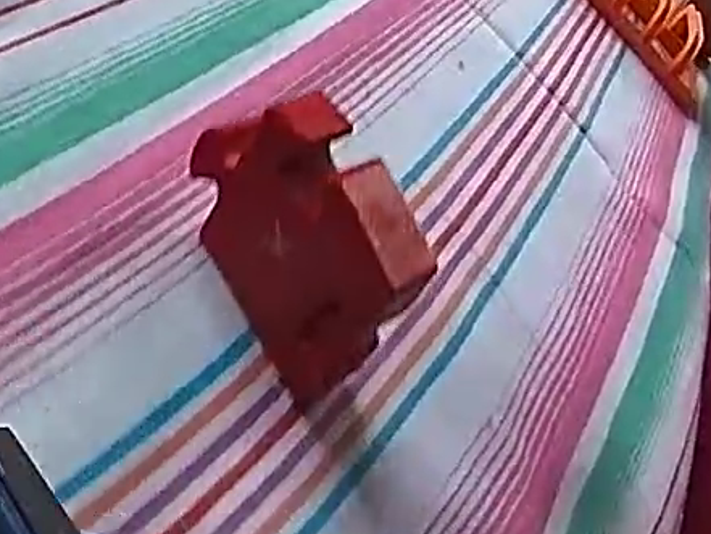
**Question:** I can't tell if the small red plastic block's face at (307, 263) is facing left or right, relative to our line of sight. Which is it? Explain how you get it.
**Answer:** Normal (right, down, forward): [-0.51, 0.24, -0.82]
Result: Left

